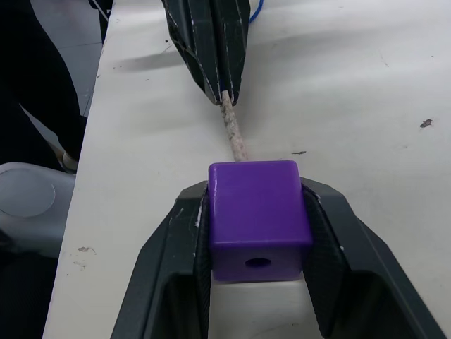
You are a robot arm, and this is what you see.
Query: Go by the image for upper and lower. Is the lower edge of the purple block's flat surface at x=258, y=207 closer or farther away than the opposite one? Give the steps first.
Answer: Normal (right, down, forward): (-0.04, -0.58, -0.81)
Result: closer
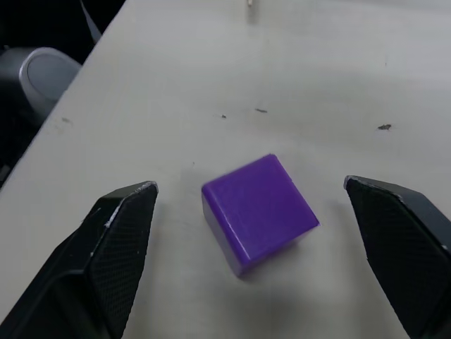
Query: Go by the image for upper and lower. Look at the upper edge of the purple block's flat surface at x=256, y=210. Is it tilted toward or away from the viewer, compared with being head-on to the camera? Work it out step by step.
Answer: Normal (right, down, forward): (0.03, -0.46, -0.89)
Result: away from the viewer
